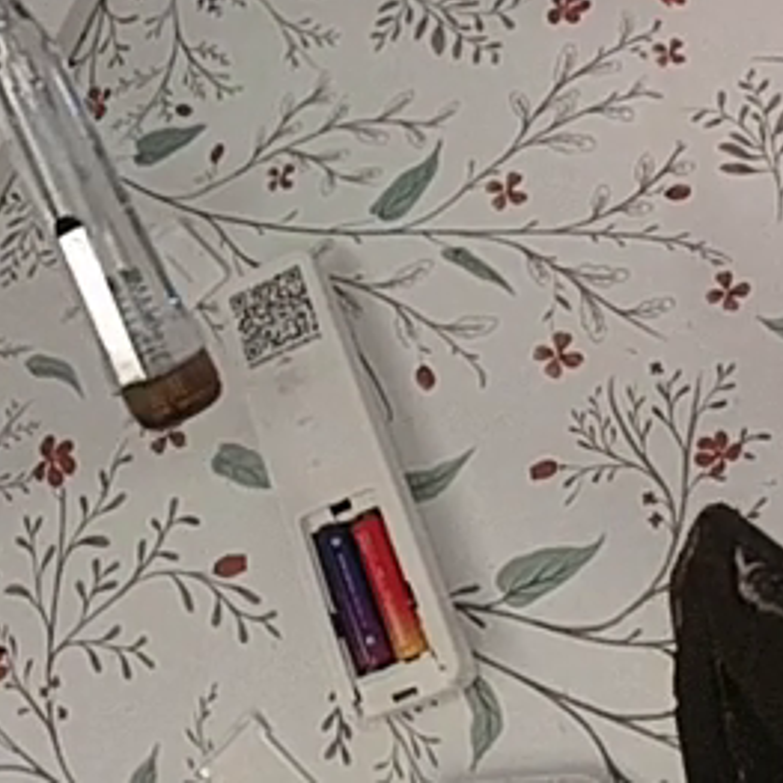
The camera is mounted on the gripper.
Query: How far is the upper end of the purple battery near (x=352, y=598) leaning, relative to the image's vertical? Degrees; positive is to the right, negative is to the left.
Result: -19
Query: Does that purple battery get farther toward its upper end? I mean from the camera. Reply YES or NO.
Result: YES
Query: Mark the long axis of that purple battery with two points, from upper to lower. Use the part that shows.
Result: (x=327, y=525) and (x=376, y=671)
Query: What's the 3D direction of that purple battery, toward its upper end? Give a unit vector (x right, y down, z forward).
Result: (-0.33, -0.84, 0.44)
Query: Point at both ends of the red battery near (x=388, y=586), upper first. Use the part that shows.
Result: (x=362, y=514) and (x=415, y=658)
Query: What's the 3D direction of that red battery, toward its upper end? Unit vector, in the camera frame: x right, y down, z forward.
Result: (-0.34, -0.83, 0.44)
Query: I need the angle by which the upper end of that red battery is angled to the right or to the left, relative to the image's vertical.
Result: 20° to the left
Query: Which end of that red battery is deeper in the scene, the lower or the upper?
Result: the upper end
